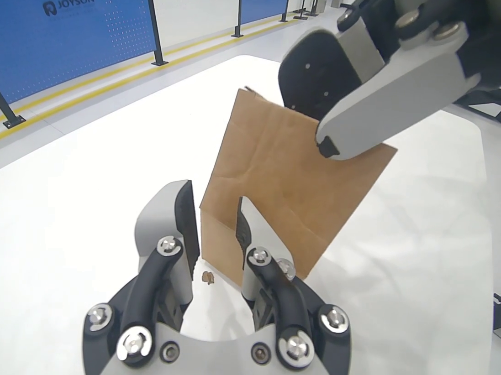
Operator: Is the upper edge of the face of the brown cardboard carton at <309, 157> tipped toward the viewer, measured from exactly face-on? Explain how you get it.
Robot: Normal (right, down, forward): [-0.19, 0.27, -0.95]
Result: Yes.
